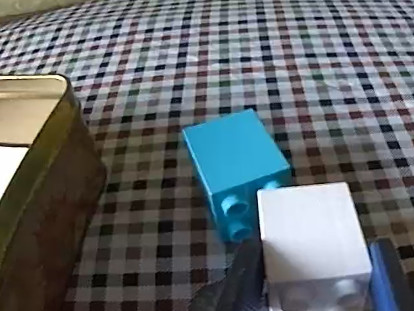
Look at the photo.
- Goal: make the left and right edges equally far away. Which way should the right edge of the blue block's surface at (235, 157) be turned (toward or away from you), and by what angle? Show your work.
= Normal (right, down, forward): [-0.15, -0.69, -0.71]
Result: Turn it away from me by 8 degrees
